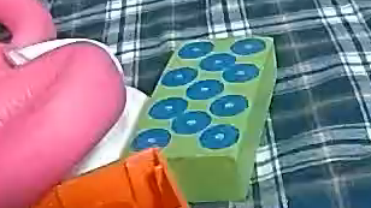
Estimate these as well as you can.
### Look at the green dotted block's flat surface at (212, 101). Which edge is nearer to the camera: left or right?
The right edge.

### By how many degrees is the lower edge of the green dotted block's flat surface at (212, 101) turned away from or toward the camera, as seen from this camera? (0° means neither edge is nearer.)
58° toward the camera.

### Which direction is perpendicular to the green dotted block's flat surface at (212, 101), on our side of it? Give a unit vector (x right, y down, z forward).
(-0.17, -0.83, -0.53)

